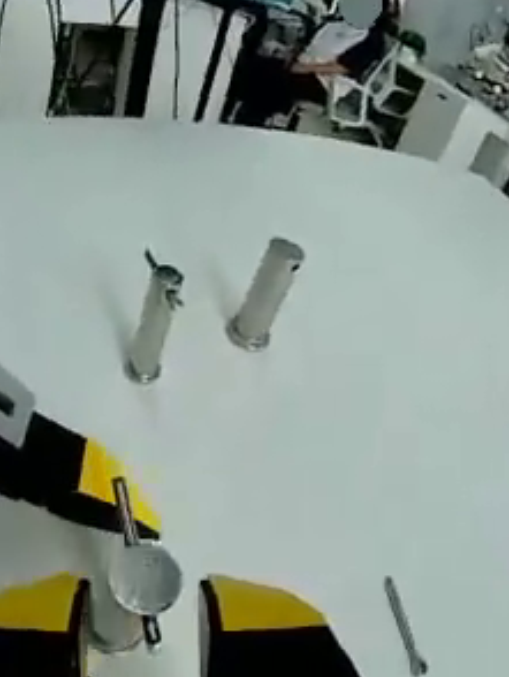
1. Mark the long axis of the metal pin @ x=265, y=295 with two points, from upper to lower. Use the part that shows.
x=289, y=241 and x=241, y=347
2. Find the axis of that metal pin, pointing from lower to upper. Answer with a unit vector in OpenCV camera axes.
[0.35, -0.70, -0.63]
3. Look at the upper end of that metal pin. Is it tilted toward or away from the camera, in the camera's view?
toward
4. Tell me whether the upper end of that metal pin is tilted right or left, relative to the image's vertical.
right
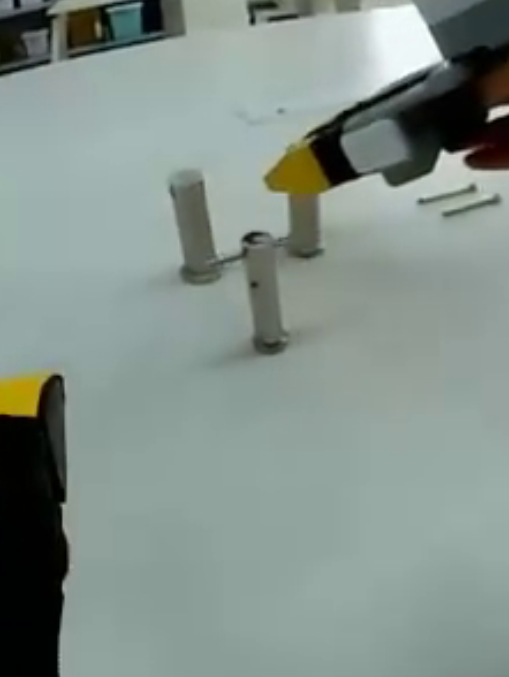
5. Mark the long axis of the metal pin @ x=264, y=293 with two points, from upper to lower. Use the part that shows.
x=258, y=232 and x=271, y=353
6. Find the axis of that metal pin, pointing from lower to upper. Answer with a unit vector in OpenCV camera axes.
[-0.09, -0.71, -0.70]
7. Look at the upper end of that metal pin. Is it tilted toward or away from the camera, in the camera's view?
toward
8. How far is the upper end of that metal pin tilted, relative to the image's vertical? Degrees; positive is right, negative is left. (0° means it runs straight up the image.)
-6
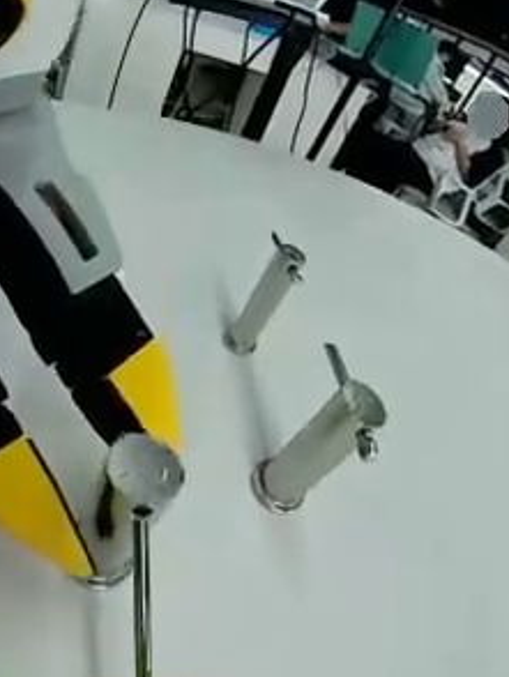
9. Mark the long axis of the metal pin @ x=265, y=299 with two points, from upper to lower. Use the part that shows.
x=297, y=247 and x=233, y=351
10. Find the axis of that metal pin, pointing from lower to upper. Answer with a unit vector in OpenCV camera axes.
[0.44, -0.67, -0.60]
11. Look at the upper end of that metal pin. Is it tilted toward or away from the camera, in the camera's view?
toward
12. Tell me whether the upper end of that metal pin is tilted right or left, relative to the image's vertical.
right
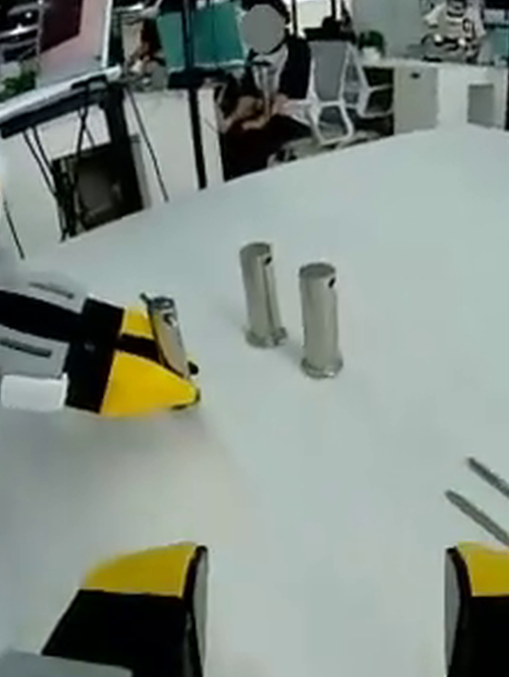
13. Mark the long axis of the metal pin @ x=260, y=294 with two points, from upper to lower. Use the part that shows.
x=253, y=242 and x=267, y=347
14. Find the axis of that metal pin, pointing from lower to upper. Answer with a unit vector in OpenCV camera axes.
[-0.13, -0.83, -0.54]
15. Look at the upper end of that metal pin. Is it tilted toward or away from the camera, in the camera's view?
toward
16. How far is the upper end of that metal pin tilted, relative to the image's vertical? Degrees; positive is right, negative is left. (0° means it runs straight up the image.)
-8
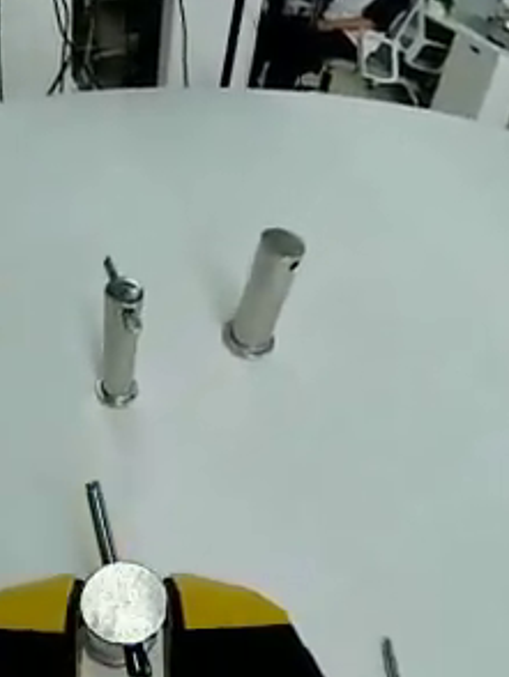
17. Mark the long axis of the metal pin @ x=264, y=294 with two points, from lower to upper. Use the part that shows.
x=240, y=357 and x=286, y=230
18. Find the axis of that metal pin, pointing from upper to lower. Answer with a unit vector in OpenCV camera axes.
[-0.27, 0.66, 0.70]
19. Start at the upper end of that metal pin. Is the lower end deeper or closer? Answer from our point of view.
deeper
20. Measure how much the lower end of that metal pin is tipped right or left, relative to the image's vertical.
left by 20°
